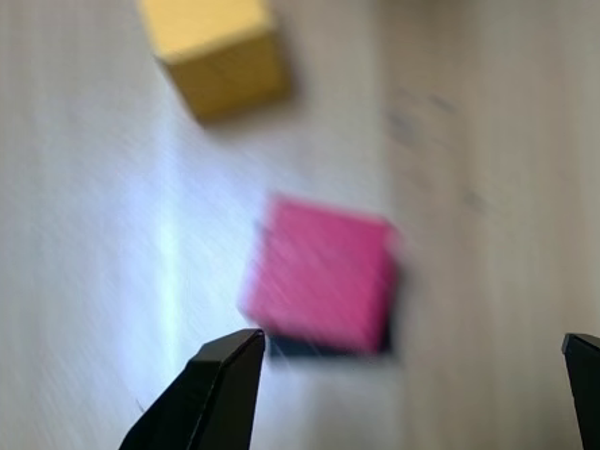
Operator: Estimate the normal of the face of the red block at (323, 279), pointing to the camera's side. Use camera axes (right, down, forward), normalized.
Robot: x=-0.13, y=-0.30, z=-0.95
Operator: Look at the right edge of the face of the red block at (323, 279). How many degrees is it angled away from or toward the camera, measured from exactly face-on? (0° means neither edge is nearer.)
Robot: toward the camera by 5°
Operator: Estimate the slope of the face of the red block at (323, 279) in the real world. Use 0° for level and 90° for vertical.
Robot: 1°
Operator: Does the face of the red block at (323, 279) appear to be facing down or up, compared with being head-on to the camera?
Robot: up
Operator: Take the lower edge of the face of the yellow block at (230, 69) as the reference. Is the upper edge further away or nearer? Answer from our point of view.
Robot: nearer
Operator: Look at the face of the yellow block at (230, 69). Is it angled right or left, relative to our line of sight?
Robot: right
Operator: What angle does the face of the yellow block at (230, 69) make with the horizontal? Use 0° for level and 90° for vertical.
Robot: 86°
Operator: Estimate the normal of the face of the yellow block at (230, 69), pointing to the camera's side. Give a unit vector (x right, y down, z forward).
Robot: x=0.32, y=0.87, z=-0.37
